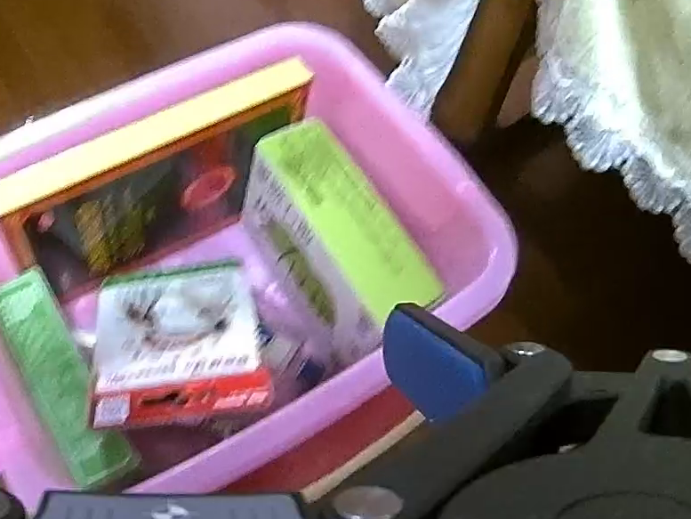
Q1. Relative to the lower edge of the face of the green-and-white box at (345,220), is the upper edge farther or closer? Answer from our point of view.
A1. Farther.

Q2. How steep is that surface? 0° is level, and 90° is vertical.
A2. 3 deg.

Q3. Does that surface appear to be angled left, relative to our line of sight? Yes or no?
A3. No.

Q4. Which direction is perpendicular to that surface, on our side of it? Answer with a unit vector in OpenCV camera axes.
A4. [0.19, -0.44, -0.88]

